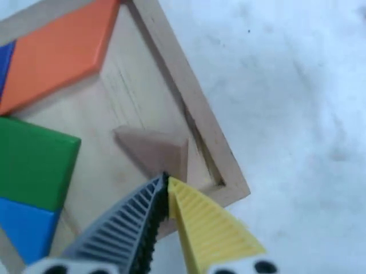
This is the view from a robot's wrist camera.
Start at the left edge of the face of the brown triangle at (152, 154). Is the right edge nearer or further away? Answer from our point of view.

nearer

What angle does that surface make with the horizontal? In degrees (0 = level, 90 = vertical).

18°

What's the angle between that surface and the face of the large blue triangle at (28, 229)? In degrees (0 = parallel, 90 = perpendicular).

16°

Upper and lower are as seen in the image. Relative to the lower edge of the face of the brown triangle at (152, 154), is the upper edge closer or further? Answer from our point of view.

closer

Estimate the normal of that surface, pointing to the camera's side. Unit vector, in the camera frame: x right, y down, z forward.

[-0.21, 0.29, -0.93]

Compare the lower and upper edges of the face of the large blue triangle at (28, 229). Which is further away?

lower

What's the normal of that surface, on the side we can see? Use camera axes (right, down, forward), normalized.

[0.03, 0.15, -0.99]

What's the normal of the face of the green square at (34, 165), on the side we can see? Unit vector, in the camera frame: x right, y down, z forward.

[0.06, 0.12, -0.99]

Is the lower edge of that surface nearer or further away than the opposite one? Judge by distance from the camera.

further away

